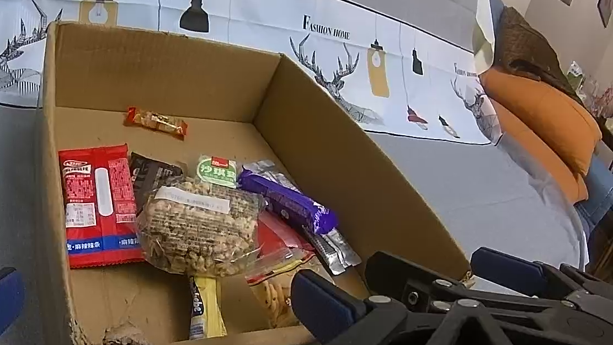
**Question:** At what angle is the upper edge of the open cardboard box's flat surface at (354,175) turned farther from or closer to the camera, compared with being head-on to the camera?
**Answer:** farther by 3 deg

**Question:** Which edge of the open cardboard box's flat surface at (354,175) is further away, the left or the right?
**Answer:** left

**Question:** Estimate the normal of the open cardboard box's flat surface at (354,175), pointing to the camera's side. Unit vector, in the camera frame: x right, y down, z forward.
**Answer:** [-0.75, -0.05, -0.66]

